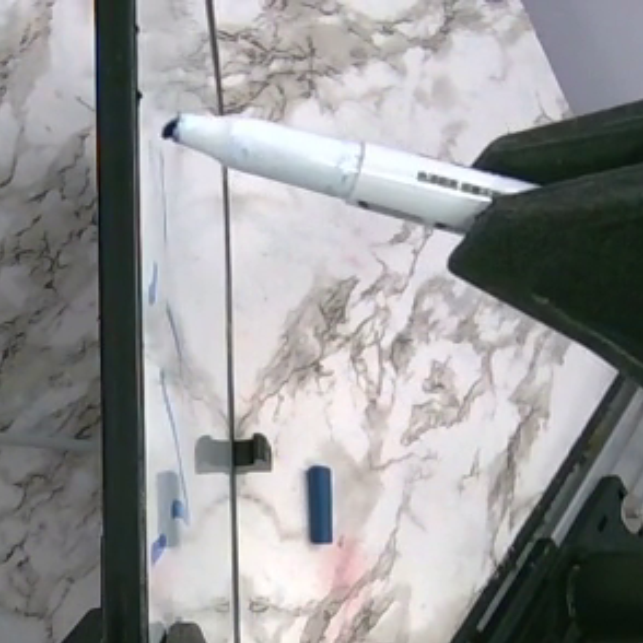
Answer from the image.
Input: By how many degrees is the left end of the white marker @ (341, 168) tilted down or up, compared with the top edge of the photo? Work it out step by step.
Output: Ends: left (164, 121); right (521, 217)
Result: up by 15 degrees
